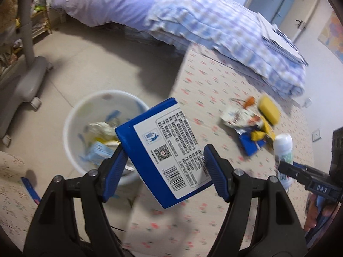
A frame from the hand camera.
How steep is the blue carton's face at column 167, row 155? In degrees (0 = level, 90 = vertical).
27°
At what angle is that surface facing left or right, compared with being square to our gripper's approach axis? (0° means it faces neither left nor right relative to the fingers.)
right by 7°
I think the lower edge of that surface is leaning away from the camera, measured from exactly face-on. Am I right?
yep
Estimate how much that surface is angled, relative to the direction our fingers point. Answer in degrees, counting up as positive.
18
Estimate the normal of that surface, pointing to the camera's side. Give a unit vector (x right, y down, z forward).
[0.17, 0.07, -0.98]
